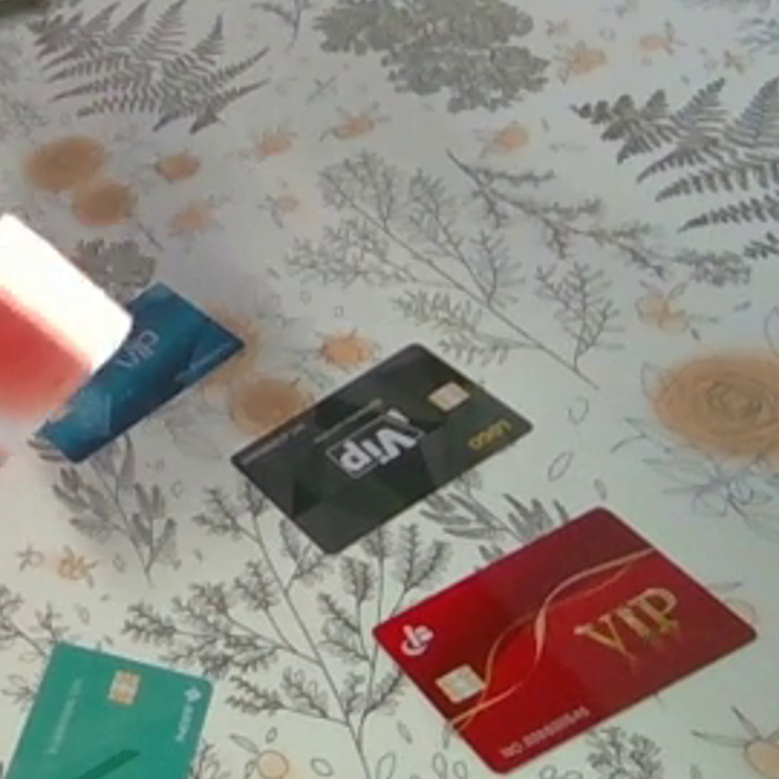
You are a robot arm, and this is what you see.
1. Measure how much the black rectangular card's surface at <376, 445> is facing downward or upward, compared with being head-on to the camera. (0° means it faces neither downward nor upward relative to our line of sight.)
38° up
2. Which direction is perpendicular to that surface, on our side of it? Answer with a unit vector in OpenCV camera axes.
x=-0.06, y=-0.64, z=-0.77
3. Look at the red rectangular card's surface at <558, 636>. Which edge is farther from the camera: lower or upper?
Upper
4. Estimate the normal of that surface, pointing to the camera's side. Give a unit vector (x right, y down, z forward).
x=-0.04, y=-0.64, z=-0.77
